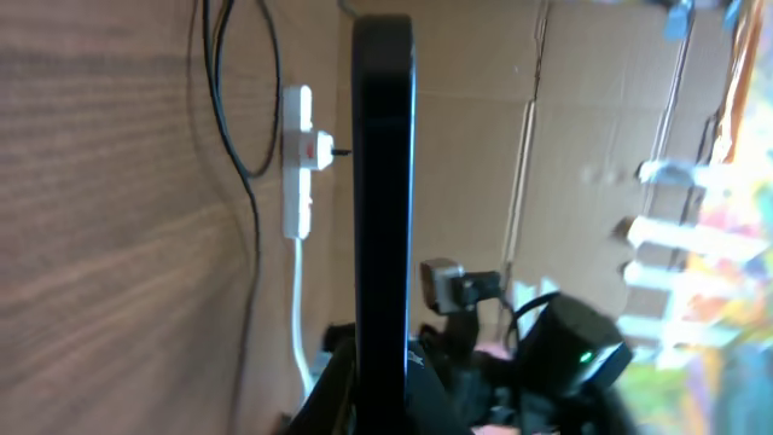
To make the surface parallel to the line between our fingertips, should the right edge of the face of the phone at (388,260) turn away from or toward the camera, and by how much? Turn it toward the camera by 2°.
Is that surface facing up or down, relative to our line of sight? Down.
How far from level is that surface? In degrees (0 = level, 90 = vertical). 85°.
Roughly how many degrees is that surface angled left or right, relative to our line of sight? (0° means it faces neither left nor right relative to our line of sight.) Right by 2°.
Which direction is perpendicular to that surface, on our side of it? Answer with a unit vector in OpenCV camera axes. x=0.03, y=0.30, z=-0.95
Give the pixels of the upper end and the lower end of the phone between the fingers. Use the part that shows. (383,14) and (381,434)
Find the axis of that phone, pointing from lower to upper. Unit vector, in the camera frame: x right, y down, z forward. x=0.01, y=-0.95, z=-0.30
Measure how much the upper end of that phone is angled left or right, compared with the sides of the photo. 0°.
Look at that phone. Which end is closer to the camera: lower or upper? The upper end.
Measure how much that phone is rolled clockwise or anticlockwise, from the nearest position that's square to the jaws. 0°.
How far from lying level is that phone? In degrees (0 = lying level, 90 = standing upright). 3°.
